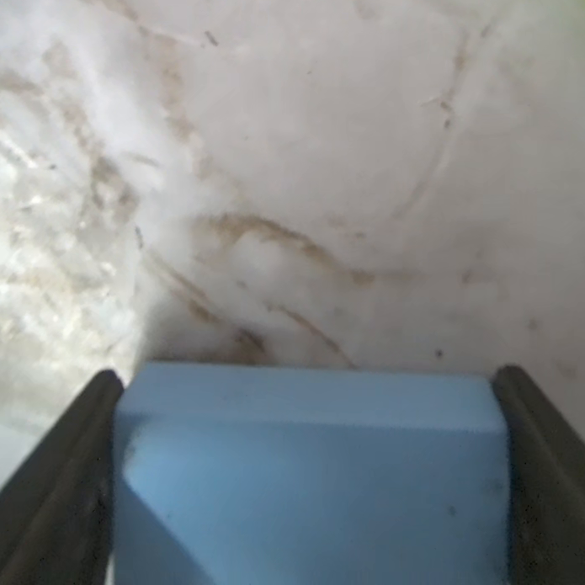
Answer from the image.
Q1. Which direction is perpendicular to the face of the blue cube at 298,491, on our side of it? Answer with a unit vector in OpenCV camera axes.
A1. [-0.02, 0.31, -0.95]

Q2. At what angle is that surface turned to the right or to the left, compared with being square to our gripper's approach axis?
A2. 0°

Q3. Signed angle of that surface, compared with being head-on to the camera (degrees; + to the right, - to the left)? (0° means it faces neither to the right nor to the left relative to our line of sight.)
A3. -1

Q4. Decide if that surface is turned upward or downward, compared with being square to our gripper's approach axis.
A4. up

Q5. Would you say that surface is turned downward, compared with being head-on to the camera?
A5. yes

